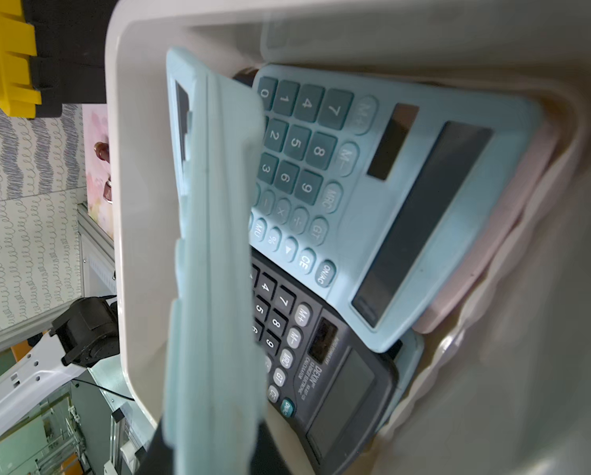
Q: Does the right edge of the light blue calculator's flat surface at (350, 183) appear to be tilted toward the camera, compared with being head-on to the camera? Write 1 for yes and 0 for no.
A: 1
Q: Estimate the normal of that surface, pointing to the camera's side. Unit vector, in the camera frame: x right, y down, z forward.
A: x=-0.56, y=0.18, z=-0.81
